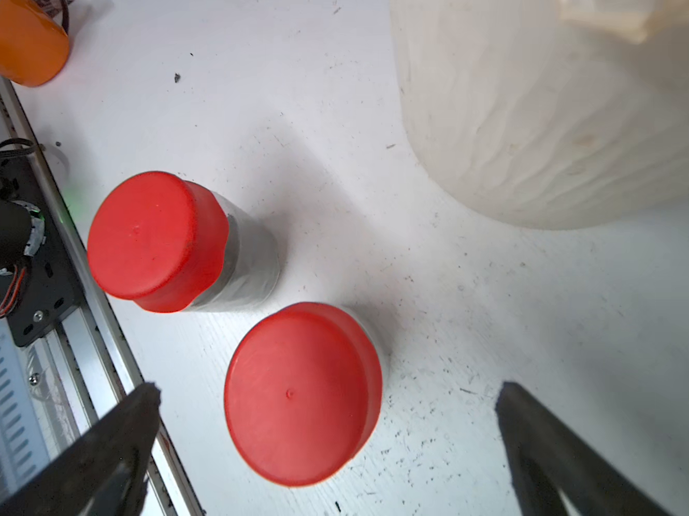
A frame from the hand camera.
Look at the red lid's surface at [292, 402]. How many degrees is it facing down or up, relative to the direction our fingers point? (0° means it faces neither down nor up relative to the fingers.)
43° up
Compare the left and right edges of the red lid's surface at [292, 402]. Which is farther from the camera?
the left edge
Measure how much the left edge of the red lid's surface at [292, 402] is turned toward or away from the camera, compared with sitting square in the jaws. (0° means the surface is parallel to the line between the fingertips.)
11° away from the camera
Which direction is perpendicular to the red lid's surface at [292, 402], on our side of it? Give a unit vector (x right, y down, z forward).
(-0.14, -0.13, -0.98)
